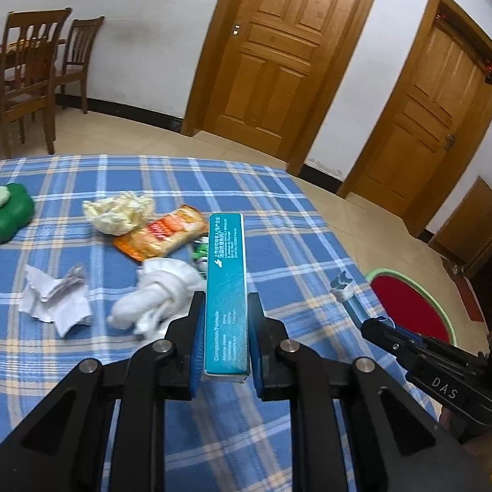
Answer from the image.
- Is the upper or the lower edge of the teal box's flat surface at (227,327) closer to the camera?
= the lower edge
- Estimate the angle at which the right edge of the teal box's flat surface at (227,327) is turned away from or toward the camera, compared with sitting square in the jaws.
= toward the camera by 2°
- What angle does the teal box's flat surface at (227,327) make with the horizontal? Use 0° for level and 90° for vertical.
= 19°
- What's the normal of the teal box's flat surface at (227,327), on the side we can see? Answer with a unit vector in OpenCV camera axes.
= (0.02, -0.58, -0.81)
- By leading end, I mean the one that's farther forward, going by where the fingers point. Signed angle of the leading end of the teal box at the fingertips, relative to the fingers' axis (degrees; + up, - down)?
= 39
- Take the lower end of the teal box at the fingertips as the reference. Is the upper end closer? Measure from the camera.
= nope
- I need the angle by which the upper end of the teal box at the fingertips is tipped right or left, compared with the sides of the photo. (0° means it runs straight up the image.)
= right by 1°
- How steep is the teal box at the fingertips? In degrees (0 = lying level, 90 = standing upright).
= 10°
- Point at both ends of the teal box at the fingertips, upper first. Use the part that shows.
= (228,212) and (225,379)
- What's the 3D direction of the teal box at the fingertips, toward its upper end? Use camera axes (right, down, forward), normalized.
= (-0.03, -0.83, 0.55)
